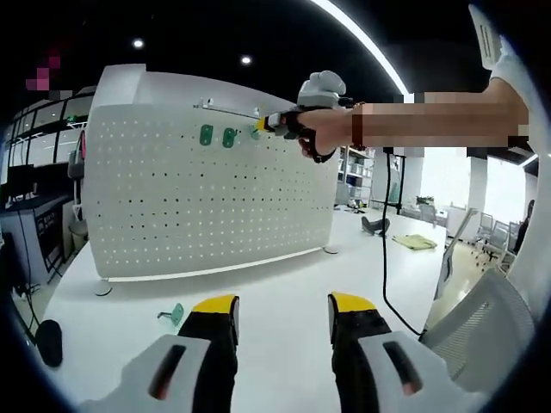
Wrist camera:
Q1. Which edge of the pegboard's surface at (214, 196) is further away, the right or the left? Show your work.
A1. Normal (right, down, forward): (0.57, 0.19, -0.80)
Result: The right edge

